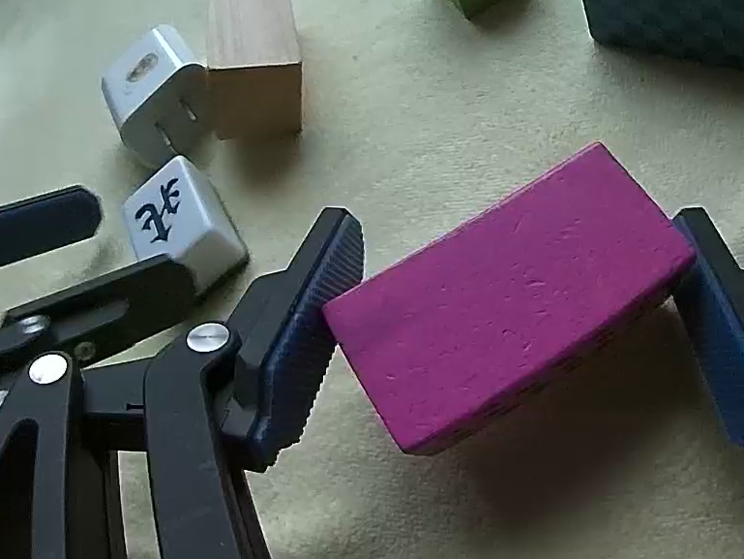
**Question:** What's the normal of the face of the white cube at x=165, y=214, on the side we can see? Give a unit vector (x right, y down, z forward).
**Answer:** [-0.44, -0.34, -0.83]

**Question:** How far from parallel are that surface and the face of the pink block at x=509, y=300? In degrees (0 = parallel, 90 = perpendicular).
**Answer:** 15 deg

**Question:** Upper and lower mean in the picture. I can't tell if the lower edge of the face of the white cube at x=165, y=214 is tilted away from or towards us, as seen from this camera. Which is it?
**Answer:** Towards us

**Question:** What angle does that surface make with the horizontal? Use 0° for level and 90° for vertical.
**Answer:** 4 deg

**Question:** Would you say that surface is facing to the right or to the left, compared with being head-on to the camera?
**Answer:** To the left

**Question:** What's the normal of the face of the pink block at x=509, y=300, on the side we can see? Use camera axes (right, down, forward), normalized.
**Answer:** [-0.20, -0.36, -0.91]

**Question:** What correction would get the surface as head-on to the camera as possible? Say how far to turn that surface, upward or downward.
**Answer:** Turn it 19 deg downward

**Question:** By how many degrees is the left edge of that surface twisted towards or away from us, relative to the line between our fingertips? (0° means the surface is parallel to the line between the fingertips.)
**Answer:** 0 deg

